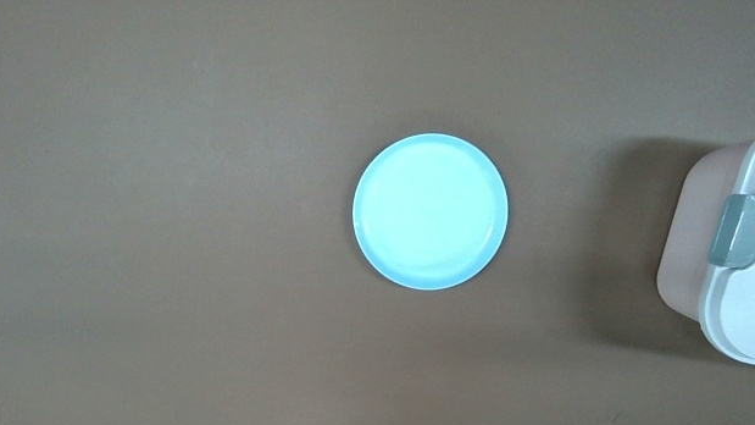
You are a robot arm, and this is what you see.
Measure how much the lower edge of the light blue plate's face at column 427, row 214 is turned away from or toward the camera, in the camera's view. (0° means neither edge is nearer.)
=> 2 deg away.
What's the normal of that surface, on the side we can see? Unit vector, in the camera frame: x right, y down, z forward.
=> [-0.05, 0.03, -1.00]
